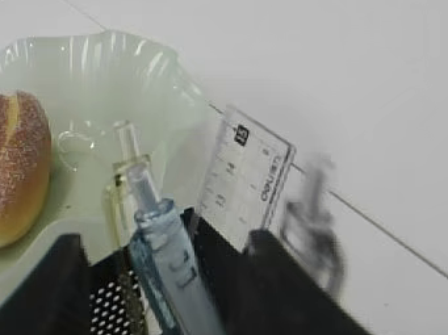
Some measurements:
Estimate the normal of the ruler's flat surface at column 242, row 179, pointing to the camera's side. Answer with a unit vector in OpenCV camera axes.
(-0.73, 0.06, -0.68)
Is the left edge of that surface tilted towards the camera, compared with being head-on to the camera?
no
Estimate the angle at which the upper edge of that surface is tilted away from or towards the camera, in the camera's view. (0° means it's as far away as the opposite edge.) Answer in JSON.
{"direction": "towards", "degrees": 6}
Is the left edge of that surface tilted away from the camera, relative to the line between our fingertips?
yes
